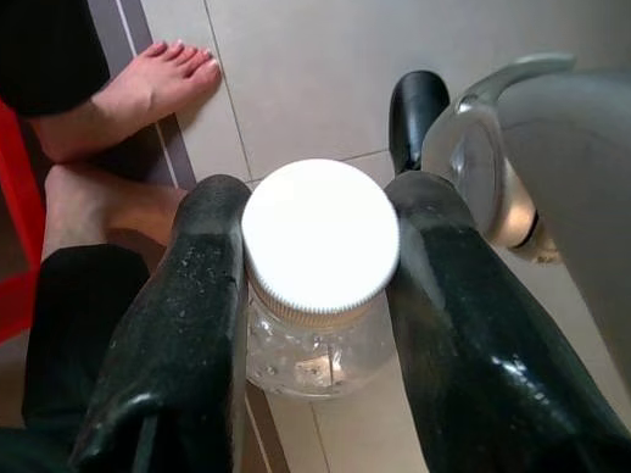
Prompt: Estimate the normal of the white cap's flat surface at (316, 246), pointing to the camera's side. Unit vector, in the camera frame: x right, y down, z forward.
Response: x=0.02, y=-0.35, z=-0.94

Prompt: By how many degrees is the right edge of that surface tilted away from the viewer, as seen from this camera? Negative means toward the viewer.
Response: 1

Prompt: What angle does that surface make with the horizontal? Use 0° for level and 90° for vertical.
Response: 38 degrees

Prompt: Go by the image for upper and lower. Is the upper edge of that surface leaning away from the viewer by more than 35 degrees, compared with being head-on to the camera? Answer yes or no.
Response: no

